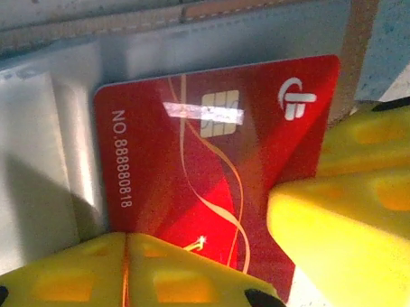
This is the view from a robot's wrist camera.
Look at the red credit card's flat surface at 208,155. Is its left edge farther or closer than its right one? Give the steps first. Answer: Normal (right, down, forward): (0.37, 0.52, -0.77)
Result: Closer
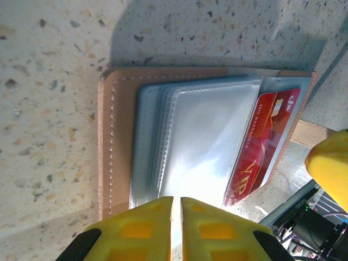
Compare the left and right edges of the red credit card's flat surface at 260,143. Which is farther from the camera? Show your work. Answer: Normal (right, down, forward): (0.63, 0.42, -0.66)
Result: Right
